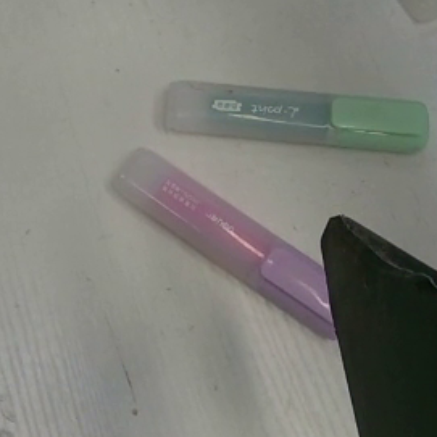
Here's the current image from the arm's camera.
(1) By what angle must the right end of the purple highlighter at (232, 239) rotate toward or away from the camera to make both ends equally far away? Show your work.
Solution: Ends: right (346, 320); left (124, 162)
Axis, left to right (right, down, forward): x=0.81, y=0.57, z=-0.10
Result: turn it 4° away from the camera
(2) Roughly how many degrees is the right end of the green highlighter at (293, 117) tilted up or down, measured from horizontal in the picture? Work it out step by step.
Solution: Ends: right (429, 130); left (165, 104)
Result: 6° down
